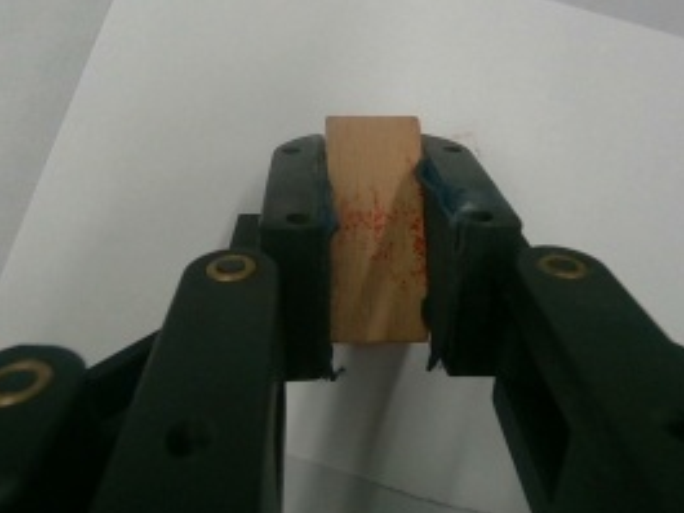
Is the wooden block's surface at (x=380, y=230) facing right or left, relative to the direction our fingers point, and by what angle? Left by 1 degree
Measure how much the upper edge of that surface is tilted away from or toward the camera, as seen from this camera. Away from the camera by 9 degrees
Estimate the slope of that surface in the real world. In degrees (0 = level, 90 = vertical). 2 degrees
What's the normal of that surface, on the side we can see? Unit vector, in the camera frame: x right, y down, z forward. [-0.01, -0.11, -0.99]
